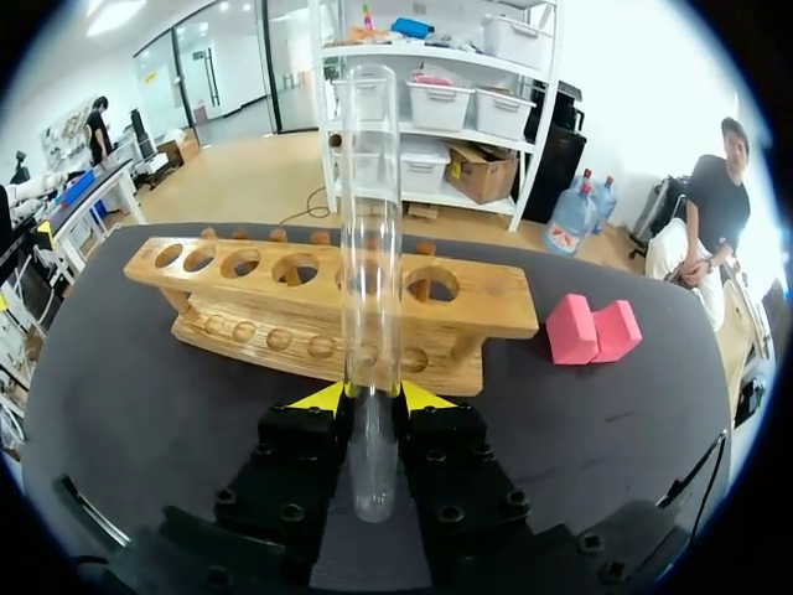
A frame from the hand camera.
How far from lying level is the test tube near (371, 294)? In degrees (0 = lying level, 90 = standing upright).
38 degrees

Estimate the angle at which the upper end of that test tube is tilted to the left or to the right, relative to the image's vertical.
Left by 1 degree

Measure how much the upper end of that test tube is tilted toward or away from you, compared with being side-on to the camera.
Toward by 1 degree

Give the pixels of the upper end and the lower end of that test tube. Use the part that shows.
(371, 64) and (375, 522)

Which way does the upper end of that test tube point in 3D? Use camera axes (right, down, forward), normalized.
(-0.01, -1.00, -0.02)

